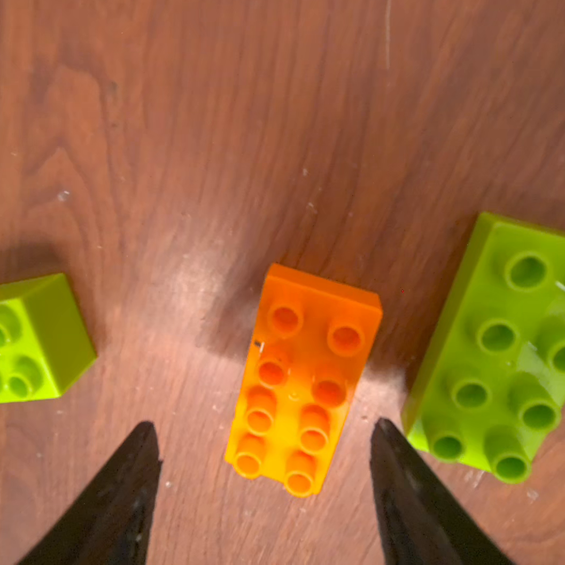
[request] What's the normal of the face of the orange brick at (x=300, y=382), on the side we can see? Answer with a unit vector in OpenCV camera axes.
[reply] [-0.10, 0.37, -0.92]
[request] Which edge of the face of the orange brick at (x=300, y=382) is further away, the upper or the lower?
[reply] Lower.
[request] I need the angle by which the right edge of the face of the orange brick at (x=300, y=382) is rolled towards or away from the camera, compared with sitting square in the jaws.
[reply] Towards by 7 degrees.
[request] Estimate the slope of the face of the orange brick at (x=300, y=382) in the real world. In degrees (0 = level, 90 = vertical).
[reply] 3 degrees.
